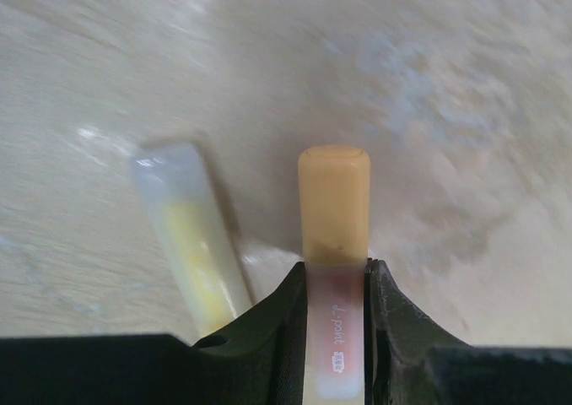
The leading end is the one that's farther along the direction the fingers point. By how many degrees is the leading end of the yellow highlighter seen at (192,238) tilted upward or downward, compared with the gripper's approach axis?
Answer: up by 63 degrees
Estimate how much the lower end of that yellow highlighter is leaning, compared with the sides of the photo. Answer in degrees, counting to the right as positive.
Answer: 22
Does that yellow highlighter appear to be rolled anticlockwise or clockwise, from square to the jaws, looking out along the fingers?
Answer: anticlockwise
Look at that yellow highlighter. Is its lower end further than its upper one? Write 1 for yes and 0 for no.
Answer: 1
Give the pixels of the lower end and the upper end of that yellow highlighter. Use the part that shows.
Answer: (228,324) and (156,148)
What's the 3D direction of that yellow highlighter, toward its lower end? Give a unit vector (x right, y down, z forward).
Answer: [0.26, 0.92, 0.31]
